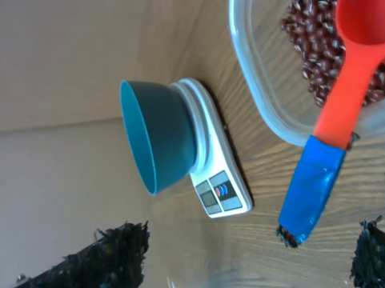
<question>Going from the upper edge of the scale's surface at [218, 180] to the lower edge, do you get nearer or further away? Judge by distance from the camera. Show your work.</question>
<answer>Normal (right, down, forward): x=-0.88, y=0.31, z=-0.37
Result: Further away.</answer>
